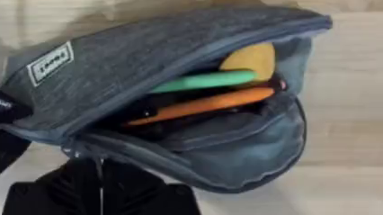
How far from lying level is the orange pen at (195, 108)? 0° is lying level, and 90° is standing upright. 2 degrees.
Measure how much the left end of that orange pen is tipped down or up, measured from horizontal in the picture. 13 degrees down.
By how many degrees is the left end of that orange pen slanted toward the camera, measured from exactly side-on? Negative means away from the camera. 11
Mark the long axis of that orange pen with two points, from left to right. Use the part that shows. (125, 123) and (273, 90)
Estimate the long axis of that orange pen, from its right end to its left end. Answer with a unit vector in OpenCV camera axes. x=-0.96, y=0.21, z=-0.17
